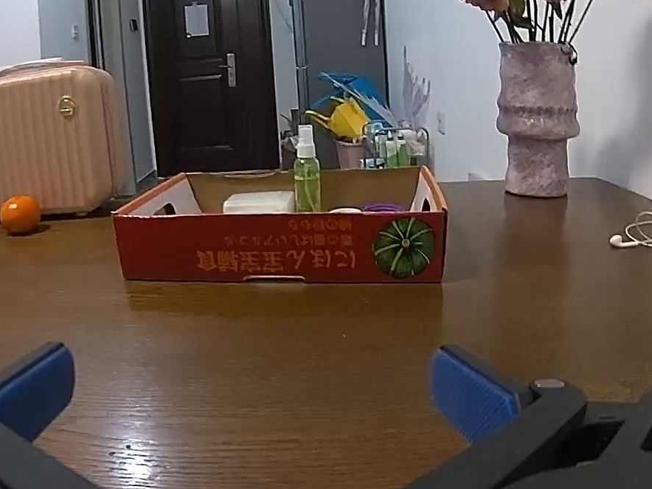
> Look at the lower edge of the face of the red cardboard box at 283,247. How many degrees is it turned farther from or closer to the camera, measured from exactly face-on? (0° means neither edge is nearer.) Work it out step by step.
Normal (right, down, forward): (-0.08, 0.35, -0.93)
Result: 21° farther.
